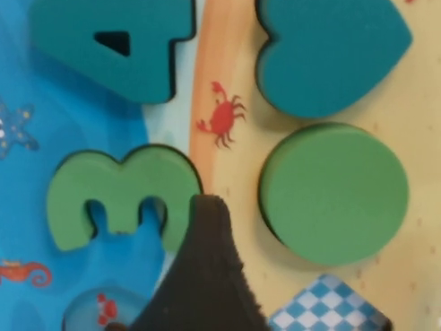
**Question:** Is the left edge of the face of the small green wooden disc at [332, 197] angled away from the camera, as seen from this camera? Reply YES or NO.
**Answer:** NO

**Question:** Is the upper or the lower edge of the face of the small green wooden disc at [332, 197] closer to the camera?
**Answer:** the upper edge

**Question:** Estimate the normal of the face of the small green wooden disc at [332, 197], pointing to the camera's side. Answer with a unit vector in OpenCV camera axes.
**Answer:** [0.09, 0.27, -0.96]

